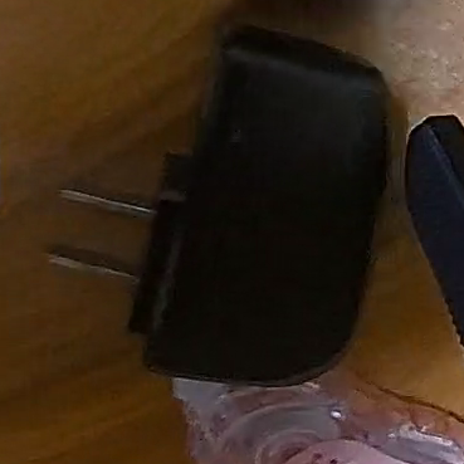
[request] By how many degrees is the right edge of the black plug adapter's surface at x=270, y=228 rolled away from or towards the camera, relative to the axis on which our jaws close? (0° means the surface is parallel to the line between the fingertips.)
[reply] 2 degrees towards
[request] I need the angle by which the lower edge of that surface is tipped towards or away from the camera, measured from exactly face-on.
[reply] 20 degrees away
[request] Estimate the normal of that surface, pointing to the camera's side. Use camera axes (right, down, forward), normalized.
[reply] [0.02, 0.35, -0.94]
